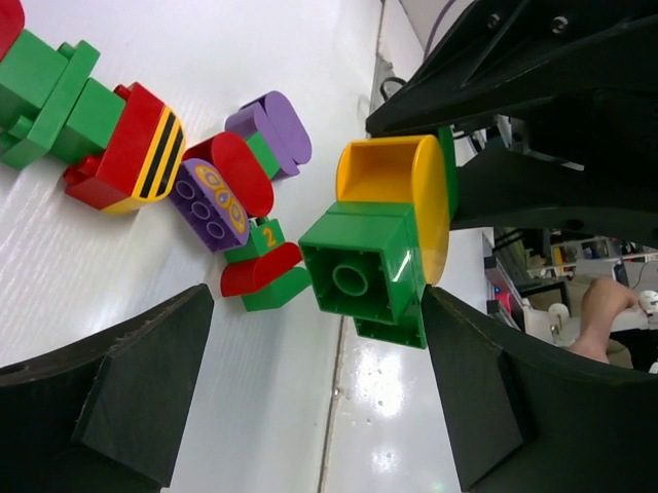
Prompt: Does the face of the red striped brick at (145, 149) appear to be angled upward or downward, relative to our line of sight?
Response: up

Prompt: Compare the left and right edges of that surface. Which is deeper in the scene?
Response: right

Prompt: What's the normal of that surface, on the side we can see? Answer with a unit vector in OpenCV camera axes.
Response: (0.82, -0.18, -0.54)

